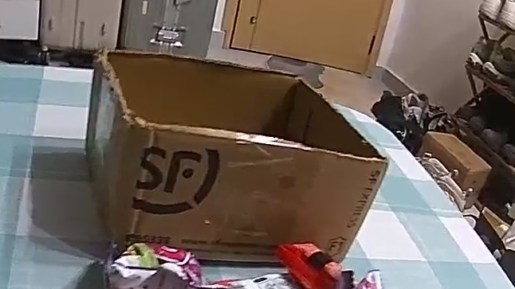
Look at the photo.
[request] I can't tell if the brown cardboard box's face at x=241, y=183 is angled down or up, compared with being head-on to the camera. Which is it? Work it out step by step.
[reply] Normal (right, down, forward): (0.32, 0.49, -0.81)
Result: Down
